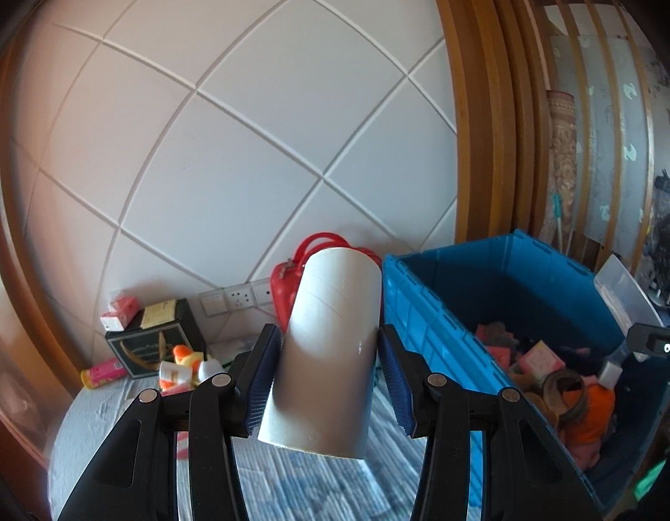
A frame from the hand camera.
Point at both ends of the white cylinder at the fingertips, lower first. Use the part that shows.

(309, 452) and (347, 248)

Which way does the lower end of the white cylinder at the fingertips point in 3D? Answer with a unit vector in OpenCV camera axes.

(-0.15, 0.73, -0.67)

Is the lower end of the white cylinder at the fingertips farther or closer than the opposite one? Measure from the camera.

closer

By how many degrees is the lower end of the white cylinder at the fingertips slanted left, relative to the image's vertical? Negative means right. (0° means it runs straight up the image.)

11

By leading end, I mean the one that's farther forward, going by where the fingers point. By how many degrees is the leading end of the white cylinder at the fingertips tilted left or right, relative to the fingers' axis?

11 deg right

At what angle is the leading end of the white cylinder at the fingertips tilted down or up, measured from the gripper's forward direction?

33 deg up

